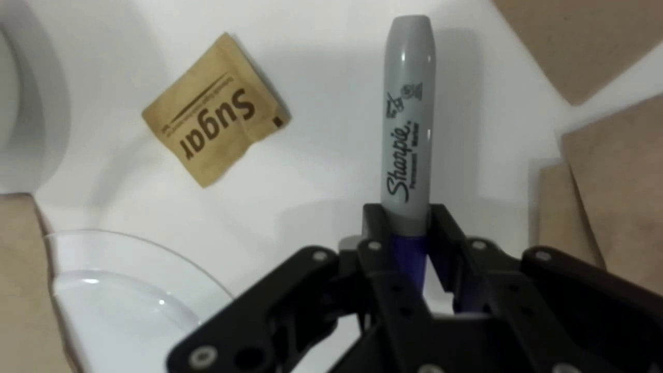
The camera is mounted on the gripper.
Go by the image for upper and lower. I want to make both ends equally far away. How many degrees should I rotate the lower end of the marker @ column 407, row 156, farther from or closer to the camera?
Turn it 9° closer to the camera

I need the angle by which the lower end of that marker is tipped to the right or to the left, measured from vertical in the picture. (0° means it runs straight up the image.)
1° to the left

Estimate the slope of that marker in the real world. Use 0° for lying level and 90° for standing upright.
8°

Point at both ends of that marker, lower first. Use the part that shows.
column 405, row 288 and column 411, row 15

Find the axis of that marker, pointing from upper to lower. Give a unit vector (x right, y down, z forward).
x=0.02, y=0.98, z=0.21

